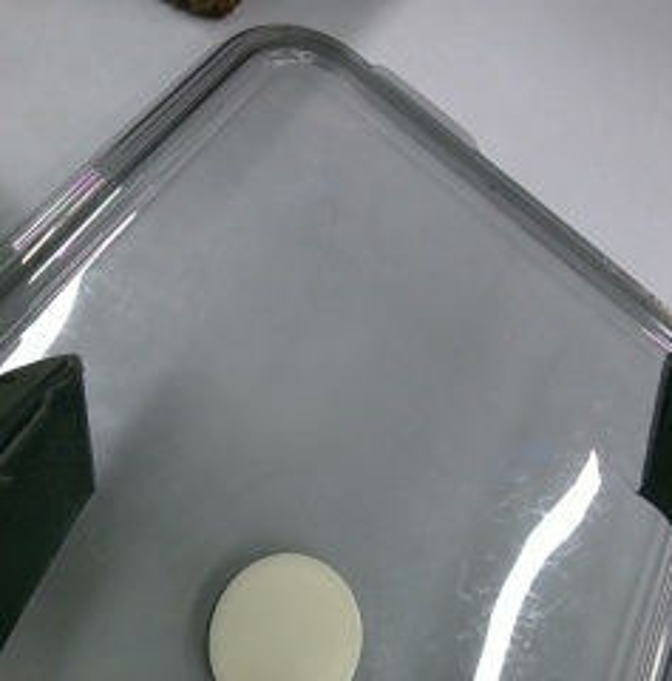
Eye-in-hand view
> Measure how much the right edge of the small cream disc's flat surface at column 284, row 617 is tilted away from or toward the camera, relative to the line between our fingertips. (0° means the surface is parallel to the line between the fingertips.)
Away from the camera by 19 deg.
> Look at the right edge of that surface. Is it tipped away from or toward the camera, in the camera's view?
Away from the camera.
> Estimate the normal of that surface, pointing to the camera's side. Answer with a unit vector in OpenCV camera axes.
x=0.37, y=-0.28, z=-0.88
